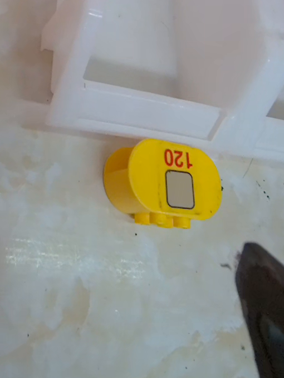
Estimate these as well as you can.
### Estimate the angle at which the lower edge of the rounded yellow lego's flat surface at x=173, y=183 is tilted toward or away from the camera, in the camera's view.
7° toward.

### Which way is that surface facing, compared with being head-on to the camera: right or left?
Right.

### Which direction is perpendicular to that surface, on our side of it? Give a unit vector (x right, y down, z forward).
(0.53, -0.08, -0.84)

